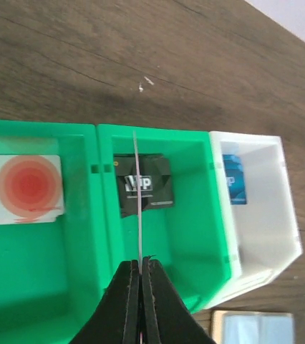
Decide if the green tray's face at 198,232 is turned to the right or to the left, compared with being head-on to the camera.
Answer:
left
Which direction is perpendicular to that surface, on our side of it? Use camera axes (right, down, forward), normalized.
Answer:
x=-0.80, y=0.04, z=-0.60
